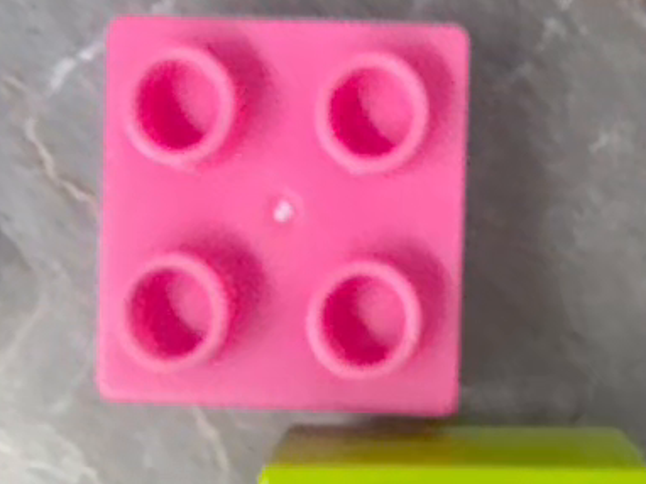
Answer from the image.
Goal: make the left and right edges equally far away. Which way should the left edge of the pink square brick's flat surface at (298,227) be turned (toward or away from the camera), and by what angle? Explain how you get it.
Normal (right, down, forward): x=-0.10, y=-0.02, z=-1.00
Result: turn it 7° toward the camera
